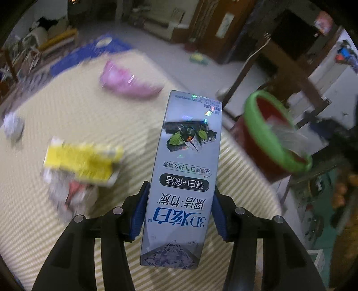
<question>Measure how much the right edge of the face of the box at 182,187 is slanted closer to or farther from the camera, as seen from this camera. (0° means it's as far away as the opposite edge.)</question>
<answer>Farther by 8 deg</answer>
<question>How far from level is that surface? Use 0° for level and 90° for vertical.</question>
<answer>10 deg</answer>
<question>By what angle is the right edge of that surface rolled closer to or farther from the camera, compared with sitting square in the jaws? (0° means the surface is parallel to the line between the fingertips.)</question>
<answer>Farther by 6 deg</answer>
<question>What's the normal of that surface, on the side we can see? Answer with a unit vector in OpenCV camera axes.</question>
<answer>(0.12, -0.32, -0.94)</answer>
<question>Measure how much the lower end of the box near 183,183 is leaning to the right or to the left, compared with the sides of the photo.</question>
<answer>Left by 10 deg</answer>
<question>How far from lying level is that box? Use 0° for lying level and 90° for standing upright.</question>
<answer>8 deg</answer>
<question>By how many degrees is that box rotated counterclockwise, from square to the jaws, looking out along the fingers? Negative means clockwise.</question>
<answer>-12</answer>
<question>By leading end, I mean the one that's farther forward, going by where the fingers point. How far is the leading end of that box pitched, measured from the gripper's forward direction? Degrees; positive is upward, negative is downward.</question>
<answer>57</answer>
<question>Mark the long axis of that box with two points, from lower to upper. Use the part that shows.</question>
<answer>166,271 and 197,93</answer>
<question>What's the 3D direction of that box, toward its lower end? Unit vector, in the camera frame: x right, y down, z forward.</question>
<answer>(-0.17, 0.93, -0.33)</answer>
